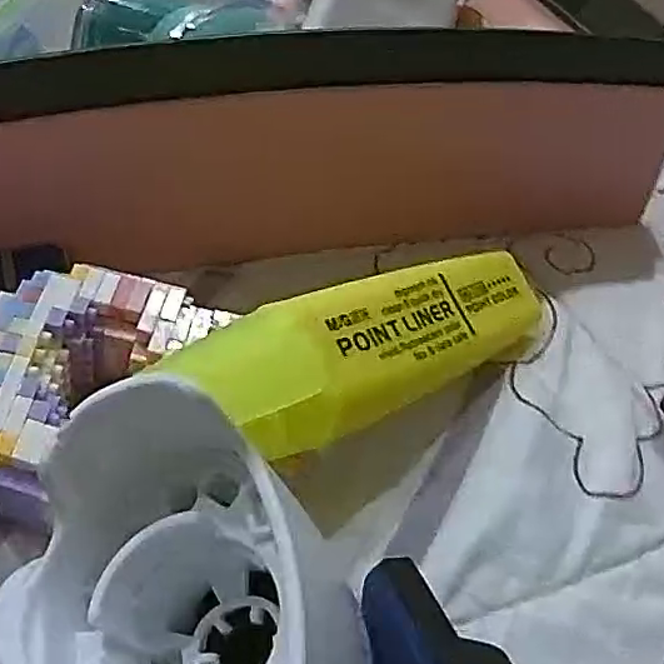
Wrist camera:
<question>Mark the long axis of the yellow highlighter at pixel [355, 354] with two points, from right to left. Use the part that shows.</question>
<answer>[534, 289] and [175, 418]</answer>
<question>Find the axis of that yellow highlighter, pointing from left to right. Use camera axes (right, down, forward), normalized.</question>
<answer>(0.69, -0.22, 0.69)</answer>
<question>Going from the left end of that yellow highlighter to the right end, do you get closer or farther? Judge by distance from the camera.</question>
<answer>farther</answer>
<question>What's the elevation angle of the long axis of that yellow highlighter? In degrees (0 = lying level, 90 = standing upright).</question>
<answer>15°</answer>
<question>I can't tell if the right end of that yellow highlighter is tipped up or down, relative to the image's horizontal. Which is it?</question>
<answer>up</answer>
